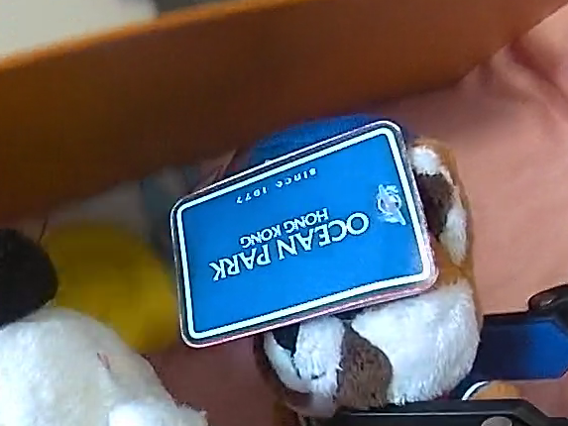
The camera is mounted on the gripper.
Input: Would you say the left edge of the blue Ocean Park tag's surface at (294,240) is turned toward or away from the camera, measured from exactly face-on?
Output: Away from the camera
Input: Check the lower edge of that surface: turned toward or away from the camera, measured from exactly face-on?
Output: Toward the camera
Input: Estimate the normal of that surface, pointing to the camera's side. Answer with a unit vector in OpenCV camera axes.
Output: (-0.48, -0.31, -0.82)
